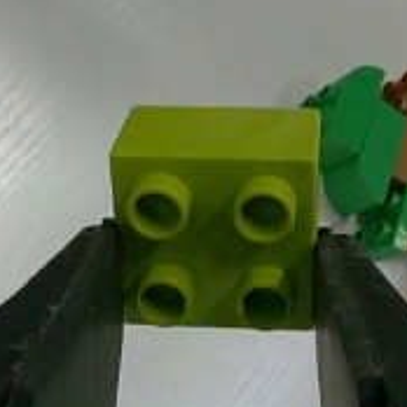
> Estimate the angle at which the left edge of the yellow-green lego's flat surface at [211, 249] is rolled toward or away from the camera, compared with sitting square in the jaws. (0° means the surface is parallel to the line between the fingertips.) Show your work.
Normal (right, down, forward): (-0.12, 0.44, -0.89)
Line between the fingertips: (1.00, -0.01, -0.06)
Result: 4 deg away
